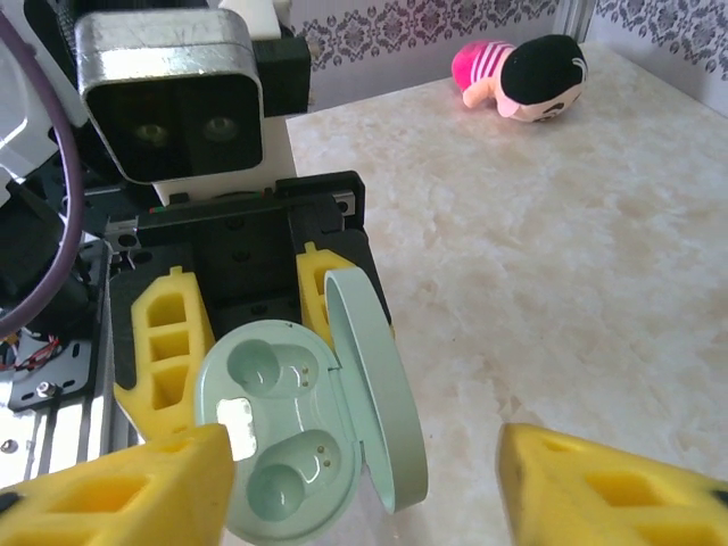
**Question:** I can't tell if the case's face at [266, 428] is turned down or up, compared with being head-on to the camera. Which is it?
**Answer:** Up

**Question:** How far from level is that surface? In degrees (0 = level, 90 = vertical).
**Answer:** 16°

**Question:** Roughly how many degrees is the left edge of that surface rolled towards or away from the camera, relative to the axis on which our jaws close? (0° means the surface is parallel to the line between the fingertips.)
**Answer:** Towards by 8°

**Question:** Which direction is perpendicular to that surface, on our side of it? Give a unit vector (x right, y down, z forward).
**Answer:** [0.13, -0.51, -0.85]

